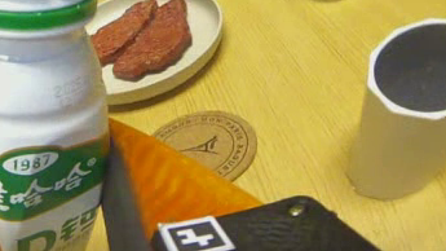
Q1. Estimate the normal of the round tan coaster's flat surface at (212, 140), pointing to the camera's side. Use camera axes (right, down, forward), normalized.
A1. x=-0.10, y=-0.66, z=-0.75

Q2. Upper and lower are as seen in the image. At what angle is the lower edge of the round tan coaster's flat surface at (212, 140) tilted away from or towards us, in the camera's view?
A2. 39 degrees towards us

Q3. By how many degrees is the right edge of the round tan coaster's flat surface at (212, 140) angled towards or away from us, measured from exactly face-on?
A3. 8 degrees towards us

